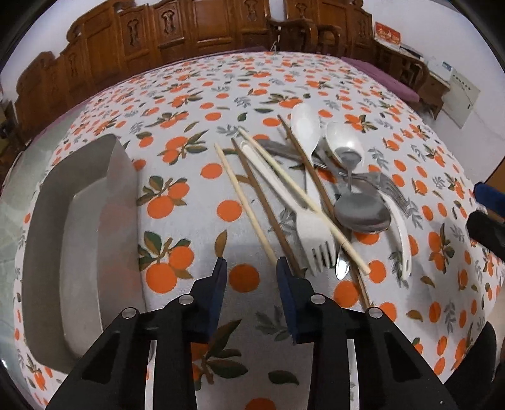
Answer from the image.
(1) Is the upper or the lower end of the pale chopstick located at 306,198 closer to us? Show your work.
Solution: Ends: lower 368,274; upper 237,128
Axis, upper to lower (right, down, forward): (0.46, 0.67, -0.58)
Result: Lower.
